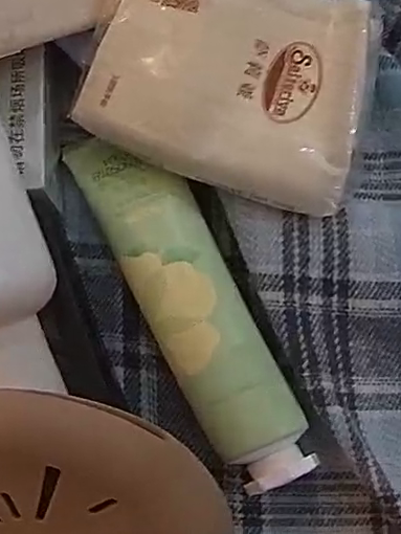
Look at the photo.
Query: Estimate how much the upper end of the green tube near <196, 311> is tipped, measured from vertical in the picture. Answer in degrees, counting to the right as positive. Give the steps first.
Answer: Ends: upper <104, 133>; lower <297, 477>
Result: -29
